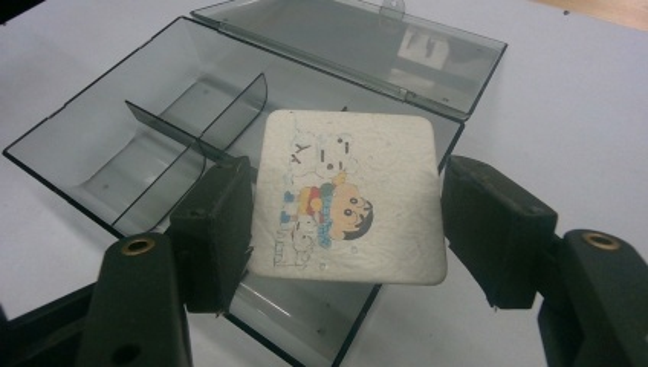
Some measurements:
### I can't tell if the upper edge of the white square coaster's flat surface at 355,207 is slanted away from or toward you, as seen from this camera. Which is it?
Away from me

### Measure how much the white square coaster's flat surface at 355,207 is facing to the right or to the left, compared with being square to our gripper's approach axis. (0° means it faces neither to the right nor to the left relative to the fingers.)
0°

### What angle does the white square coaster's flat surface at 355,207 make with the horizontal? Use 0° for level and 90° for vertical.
11°

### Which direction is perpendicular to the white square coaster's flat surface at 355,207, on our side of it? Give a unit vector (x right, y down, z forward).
x=0.01, y=-0.35, z=-0.94

